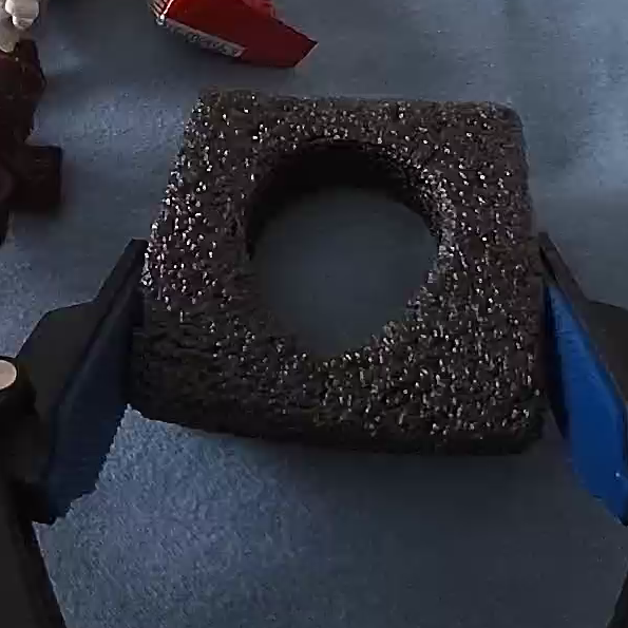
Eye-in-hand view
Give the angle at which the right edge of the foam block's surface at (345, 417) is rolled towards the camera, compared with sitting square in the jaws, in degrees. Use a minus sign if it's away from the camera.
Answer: 3
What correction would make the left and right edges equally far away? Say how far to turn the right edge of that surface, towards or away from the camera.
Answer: Turn it 2 deg away from the camera.
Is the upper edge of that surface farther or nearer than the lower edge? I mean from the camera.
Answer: Farther.
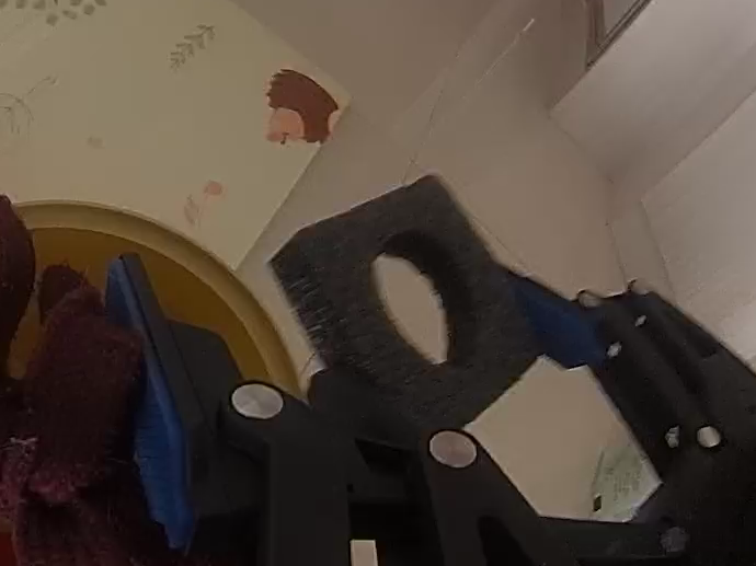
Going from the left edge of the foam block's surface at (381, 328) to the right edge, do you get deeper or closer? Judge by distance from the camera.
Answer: Deeper.
